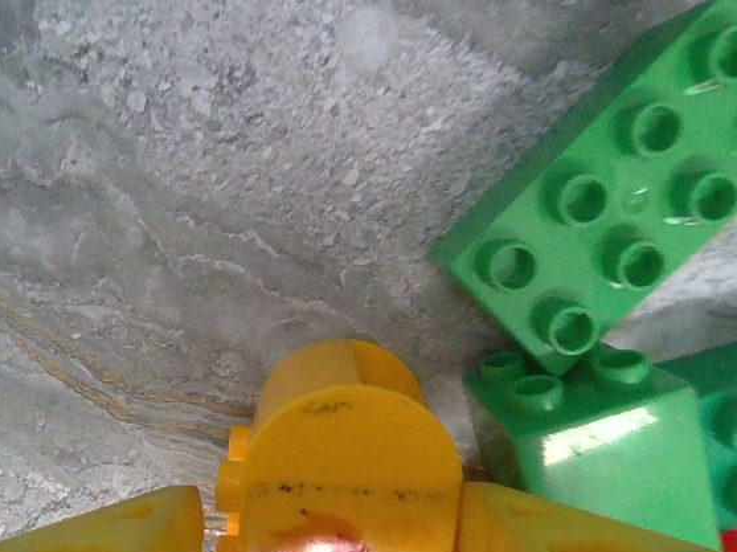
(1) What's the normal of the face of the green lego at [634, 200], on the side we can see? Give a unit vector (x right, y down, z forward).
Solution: (0.08, 0.12, -0.99)
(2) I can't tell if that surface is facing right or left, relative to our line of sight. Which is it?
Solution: Right
